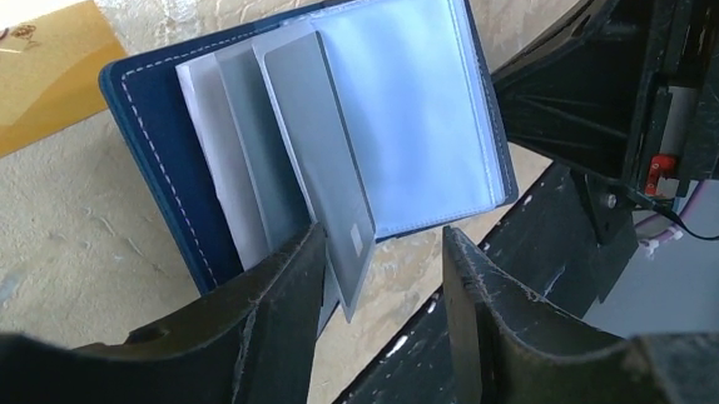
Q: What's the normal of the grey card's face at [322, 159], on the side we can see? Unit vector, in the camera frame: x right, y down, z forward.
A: [0.92, -0.17, -0.34]
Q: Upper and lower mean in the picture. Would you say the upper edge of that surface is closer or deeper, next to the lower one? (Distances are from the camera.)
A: deeper
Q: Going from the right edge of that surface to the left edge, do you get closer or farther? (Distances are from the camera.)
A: closer
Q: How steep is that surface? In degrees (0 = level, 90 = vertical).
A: 39 degrees
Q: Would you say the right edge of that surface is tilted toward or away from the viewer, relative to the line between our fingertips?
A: away from the viewer
